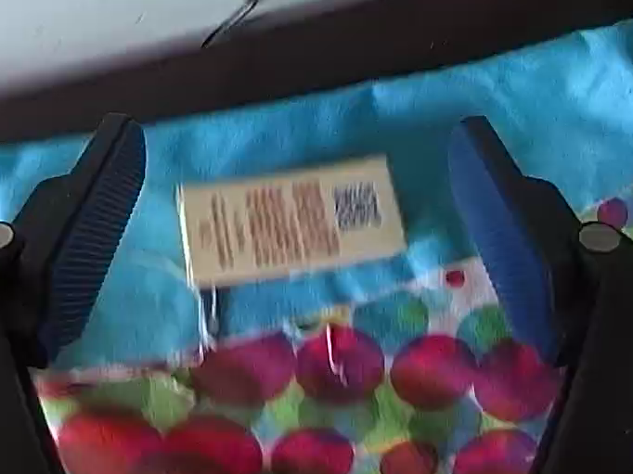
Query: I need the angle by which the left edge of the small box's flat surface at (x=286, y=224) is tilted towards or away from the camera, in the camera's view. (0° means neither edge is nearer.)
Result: towards the camera by 4°
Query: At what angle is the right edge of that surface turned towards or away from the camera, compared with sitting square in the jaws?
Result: away from the camera by 4°
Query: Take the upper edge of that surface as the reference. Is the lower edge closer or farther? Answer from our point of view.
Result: closer
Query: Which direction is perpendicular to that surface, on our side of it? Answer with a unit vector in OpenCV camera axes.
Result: x=0.12, y=-0.16, z=-0.98
